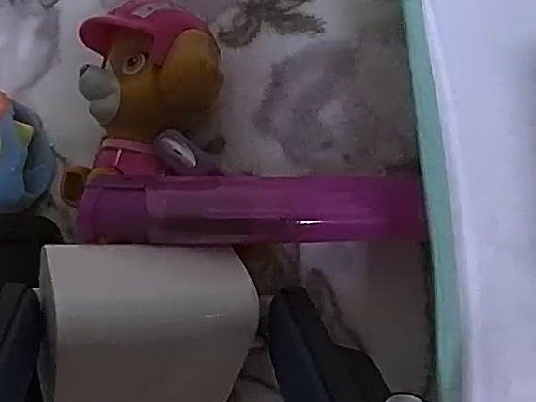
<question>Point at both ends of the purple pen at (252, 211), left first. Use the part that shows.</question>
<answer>(77, 209) and (426, 208)</answer>
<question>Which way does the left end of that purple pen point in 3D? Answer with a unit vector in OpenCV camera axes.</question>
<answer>(-1.00, 0.00, -0.06)</answer>
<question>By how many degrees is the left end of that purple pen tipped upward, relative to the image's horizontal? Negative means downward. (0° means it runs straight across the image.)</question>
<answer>0</answer>
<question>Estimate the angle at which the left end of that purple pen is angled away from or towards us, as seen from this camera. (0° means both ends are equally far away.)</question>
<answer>2° towards</answer>
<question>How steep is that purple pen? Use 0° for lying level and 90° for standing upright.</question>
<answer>22°</answer>
